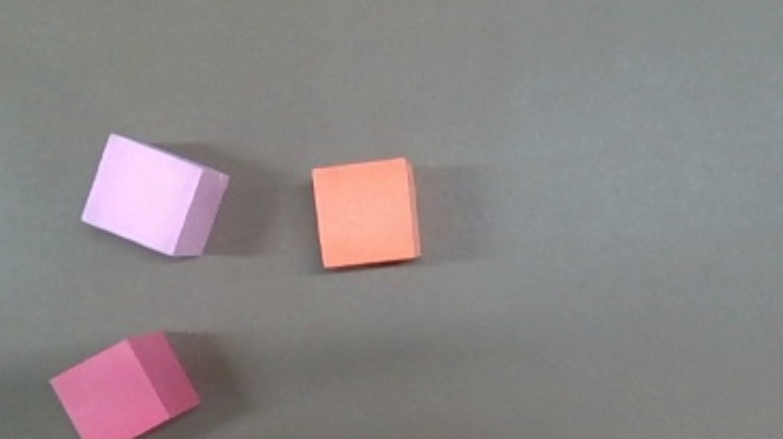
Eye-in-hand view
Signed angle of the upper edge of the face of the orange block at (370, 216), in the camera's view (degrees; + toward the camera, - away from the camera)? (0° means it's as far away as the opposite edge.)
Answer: -2
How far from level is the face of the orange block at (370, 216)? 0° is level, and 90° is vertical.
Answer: 0 deg
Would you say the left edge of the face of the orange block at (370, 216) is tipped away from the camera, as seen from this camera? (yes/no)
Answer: yes
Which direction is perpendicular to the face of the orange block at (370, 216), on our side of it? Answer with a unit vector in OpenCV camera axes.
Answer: [-0.12, -0.03, -0.99]
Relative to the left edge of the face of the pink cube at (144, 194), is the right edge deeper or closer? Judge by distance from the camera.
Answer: closer
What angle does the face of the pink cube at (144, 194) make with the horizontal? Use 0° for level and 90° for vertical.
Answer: 1 deg
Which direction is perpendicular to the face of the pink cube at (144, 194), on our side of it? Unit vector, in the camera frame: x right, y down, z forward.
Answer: [-0.10, -0.02, -0.99]
